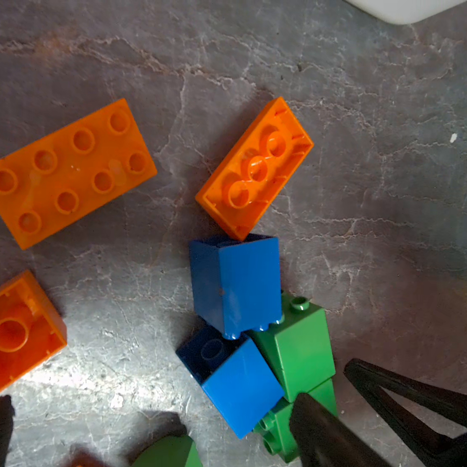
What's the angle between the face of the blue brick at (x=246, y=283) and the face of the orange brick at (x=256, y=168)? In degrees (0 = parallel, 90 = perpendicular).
1°
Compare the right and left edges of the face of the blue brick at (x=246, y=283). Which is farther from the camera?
the right edge
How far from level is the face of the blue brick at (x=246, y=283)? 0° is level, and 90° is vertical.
1°
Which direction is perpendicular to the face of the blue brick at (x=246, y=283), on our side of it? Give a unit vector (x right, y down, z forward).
x=0.55, y=0.07, z=-0.83
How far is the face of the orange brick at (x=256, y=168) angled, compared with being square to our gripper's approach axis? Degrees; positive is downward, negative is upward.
-19
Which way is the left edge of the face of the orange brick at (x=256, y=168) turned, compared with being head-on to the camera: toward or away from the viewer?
toward the viewer
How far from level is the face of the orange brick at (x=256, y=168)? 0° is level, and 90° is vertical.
1°
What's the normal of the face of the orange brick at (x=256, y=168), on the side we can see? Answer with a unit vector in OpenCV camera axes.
x=0.53, y=0.09, z=-0.84
